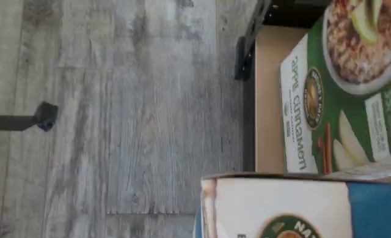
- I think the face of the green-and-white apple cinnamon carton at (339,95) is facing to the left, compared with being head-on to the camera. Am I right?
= yes
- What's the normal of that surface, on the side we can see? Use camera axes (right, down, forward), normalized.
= (-0.99, 0.01, -0.11)
